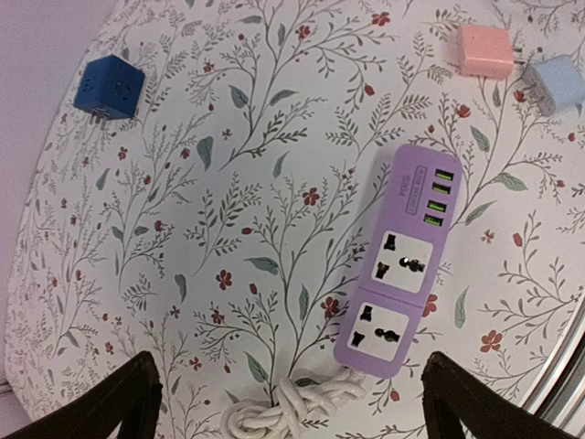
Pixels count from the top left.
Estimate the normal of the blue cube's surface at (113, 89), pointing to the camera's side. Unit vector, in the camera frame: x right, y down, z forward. [0.92, 0.15, -0.35]
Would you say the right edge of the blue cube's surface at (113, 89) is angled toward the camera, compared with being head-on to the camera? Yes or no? No.
